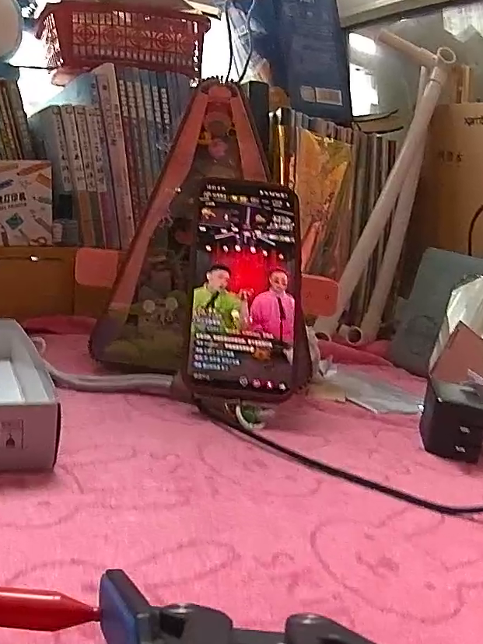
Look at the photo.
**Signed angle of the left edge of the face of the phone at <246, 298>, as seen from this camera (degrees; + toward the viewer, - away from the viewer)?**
7

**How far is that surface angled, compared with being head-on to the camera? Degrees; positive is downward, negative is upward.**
-23

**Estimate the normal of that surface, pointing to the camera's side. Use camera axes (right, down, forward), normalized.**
(0.10, -0.36, -0.93)

